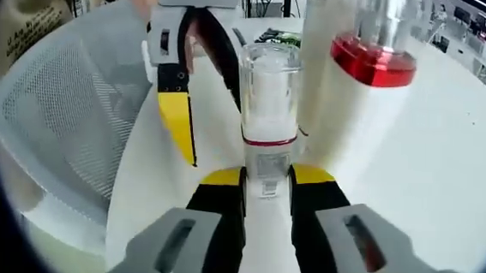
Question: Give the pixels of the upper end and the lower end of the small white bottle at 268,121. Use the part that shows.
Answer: 270,43 and 267,197

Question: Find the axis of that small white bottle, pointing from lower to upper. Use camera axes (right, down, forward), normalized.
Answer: (-0.06, -0.79, -0.61)

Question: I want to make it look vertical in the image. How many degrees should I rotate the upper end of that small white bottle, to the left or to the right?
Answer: turn it 1 degree to the left

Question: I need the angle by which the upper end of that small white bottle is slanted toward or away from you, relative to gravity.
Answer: 11 degrees away from me

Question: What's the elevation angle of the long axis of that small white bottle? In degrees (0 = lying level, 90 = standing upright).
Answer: 79 degrees

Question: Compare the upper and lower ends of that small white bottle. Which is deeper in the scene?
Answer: the lower end

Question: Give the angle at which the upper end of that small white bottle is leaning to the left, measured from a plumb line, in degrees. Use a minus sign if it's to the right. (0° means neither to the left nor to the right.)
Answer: 1

